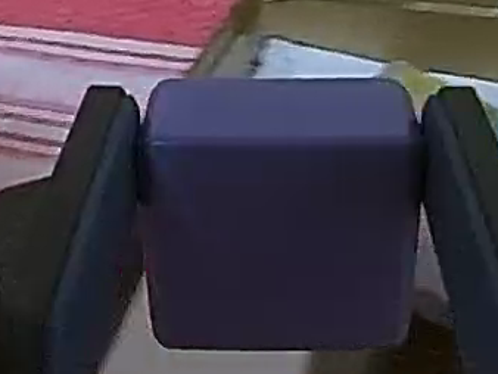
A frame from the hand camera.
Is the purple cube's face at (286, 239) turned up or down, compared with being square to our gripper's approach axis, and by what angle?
0 degrees
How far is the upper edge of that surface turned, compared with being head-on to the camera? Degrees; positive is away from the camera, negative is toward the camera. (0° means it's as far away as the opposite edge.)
-38
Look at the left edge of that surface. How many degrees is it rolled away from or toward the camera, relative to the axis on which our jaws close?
0 degrees
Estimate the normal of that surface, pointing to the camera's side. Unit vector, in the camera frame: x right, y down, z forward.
(-0.03, 0.57, -0.82)
